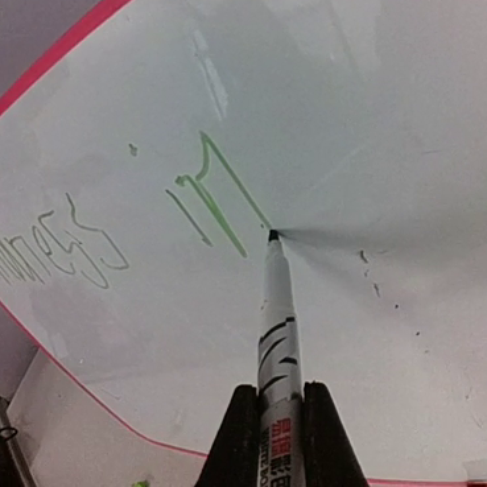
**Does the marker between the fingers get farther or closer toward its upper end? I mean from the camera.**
Farther

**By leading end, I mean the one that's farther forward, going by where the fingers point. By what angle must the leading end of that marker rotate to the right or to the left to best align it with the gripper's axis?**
Turn it 1 degree right

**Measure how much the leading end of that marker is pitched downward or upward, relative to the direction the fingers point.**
4 degrees down

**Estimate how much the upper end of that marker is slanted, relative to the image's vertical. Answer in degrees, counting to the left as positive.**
1

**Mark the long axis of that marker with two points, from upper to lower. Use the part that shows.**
(276,230) and (281,486)

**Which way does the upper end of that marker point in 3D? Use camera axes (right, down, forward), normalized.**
(0.06, -0.52, 0.86)

